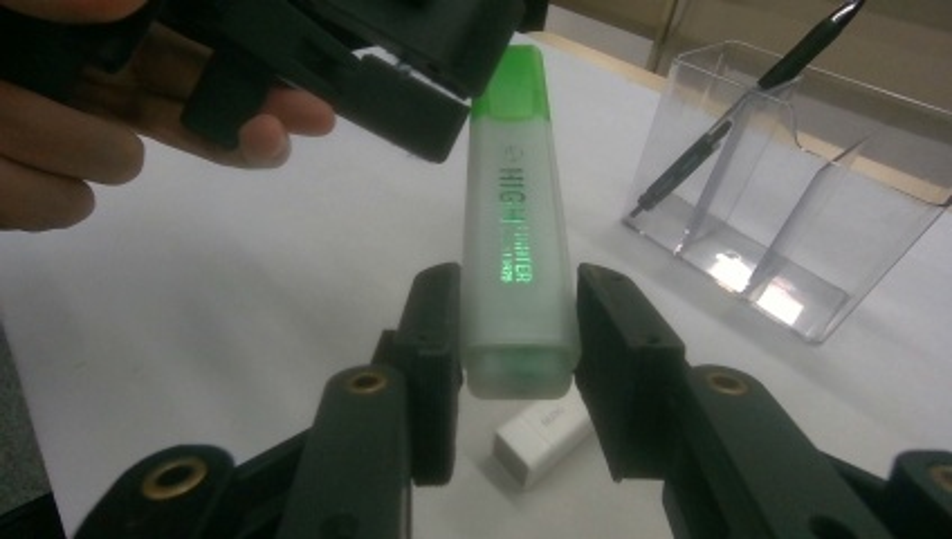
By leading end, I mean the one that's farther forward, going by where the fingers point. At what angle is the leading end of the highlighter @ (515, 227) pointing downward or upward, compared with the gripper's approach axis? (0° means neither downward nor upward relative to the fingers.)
36° up
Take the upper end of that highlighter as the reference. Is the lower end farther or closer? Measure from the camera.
closer
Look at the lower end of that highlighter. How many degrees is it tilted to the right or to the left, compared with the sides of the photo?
3° right
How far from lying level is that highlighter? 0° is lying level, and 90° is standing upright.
10°
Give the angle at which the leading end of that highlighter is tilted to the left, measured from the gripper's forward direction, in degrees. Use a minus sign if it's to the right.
-1
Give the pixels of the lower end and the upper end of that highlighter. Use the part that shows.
(522, 399) and (506, 46)
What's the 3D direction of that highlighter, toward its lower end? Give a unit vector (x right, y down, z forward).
x=-0.01, y=0.80, z=-0.60
